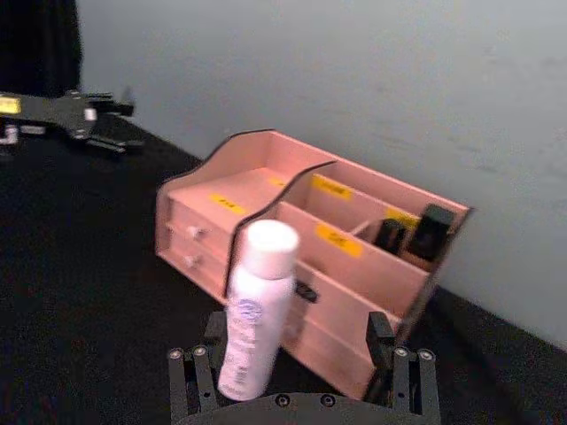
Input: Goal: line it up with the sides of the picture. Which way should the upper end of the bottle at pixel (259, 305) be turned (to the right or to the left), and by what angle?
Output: turn it left by 10 degrees
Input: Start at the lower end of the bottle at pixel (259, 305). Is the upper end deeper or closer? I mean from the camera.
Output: closer
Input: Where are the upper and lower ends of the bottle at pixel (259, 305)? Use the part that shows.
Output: (274, 220) and (242, 401)
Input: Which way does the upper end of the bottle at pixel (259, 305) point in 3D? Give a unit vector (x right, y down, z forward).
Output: x=0.16, y=-0.90, z=-0.41
